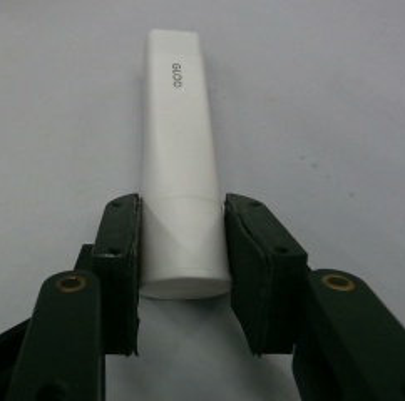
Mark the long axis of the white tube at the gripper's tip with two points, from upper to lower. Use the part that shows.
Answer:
173,28 and 189,298
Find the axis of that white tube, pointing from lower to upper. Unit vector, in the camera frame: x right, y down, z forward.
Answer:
(-0.08, -0.88, 0.46)
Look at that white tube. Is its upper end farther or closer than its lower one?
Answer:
Farther.
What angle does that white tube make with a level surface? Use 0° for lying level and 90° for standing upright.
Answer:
2 degrees.
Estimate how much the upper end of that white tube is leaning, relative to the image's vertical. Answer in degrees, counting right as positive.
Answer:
-3
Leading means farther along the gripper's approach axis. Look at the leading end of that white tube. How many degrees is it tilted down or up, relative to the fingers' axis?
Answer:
45 degrees up.
